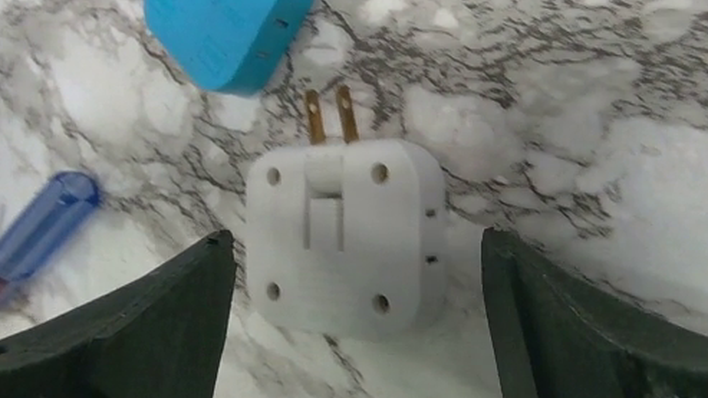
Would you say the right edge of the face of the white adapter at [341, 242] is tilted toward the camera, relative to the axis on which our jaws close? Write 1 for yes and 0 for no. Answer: 1
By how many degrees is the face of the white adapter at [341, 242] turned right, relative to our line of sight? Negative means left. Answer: -37
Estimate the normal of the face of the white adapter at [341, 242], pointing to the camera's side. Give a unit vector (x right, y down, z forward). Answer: x=-0.58, y=0.00, z=-0.82
